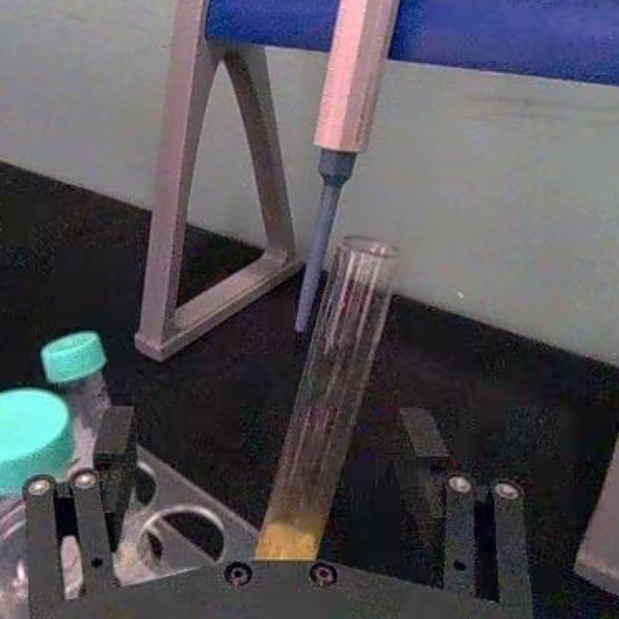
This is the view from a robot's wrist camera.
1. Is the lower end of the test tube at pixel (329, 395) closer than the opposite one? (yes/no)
no
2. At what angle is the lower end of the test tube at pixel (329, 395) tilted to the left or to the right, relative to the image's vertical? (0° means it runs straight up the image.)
15° left
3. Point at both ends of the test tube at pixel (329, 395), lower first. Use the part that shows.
(283, 568) and (371, 239)
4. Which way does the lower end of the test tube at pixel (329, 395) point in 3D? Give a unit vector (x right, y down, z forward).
[-0.23, 0.92, 0.32]
